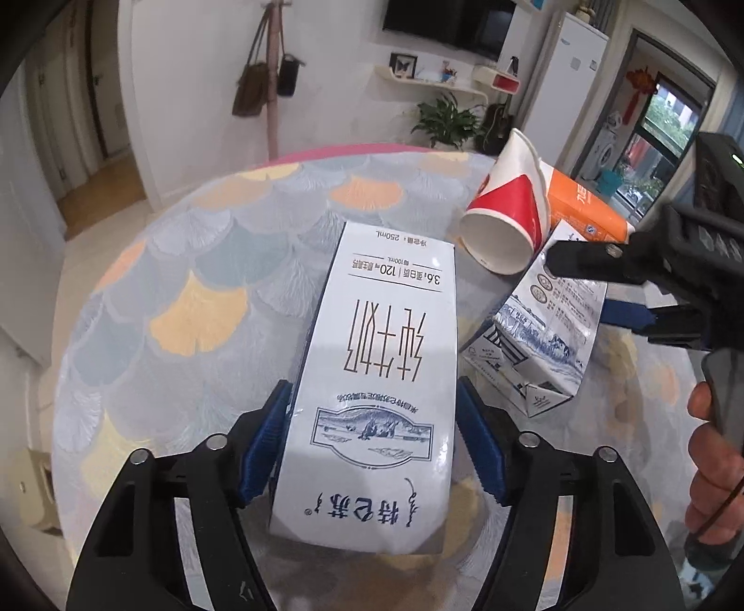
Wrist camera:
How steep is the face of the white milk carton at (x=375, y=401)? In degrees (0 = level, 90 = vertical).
5°
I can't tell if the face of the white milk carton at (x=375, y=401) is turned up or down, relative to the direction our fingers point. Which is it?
up
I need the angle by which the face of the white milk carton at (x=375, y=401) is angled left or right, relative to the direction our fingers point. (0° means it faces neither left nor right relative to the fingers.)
8° right
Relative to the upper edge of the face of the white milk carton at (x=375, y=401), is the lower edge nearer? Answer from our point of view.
yes
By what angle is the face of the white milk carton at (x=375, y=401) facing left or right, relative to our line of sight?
7° right
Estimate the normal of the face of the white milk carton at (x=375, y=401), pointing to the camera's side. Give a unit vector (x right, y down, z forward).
x=0.10, y=-0.49, z=-0.87
